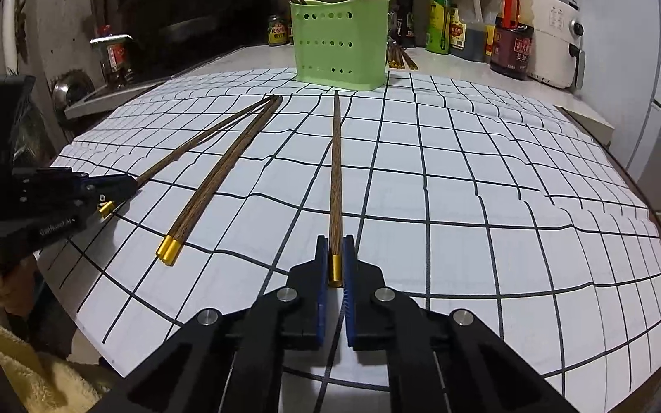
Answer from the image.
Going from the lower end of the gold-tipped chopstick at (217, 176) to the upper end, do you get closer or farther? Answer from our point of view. farther
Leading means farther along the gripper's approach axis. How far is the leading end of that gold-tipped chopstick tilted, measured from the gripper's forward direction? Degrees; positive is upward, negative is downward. 24
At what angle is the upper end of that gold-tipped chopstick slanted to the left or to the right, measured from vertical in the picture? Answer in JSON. {"direction": "right", "degrees": 36}
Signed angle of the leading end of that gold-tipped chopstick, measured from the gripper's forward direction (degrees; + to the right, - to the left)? 8
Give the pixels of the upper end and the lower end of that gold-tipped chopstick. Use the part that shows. (281, 96) and (162, 262)
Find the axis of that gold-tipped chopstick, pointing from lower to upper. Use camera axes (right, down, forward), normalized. [0.13, -0.69, 0.71]
